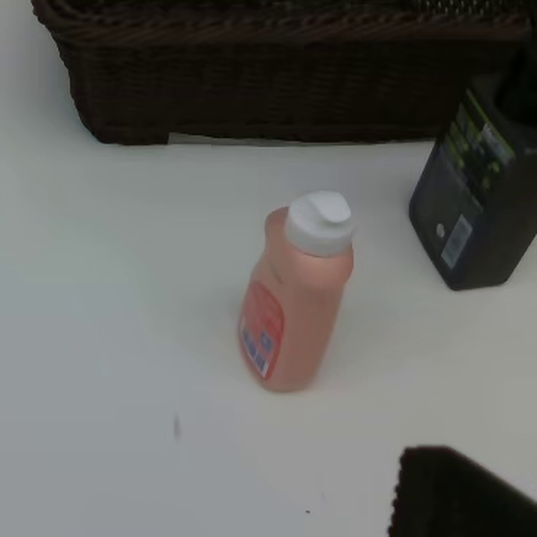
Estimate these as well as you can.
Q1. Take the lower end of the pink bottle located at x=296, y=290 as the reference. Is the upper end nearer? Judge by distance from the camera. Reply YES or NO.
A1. YES

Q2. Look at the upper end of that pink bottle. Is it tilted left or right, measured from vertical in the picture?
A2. right

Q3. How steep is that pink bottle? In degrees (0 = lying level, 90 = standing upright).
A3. 83°

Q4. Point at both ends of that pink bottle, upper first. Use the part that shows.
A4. x=321, y=189 and x=271, y=390

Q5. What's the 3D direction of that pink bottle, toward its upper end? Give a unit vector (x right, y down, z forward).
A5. x=0.16, y=-0.73, z=-0.66

